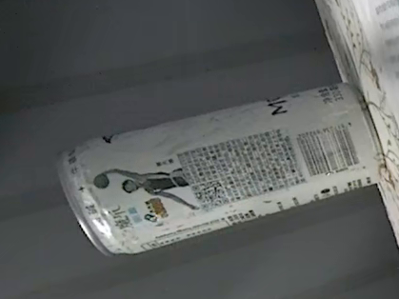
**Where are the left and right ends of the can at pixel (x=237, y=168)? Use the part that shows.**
(x=76, y=216) and (x=372, y=127)

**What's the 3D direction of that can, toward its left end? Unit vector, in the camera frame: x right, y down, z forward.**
x=-0.93, y=0.35, z=0.08

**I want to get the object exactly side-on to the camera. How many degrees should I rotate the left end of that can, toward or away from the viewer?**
Turn it 3 degrees toward the viewer

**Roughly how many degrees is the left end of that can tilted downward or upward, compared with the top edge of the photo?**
17 degrees down

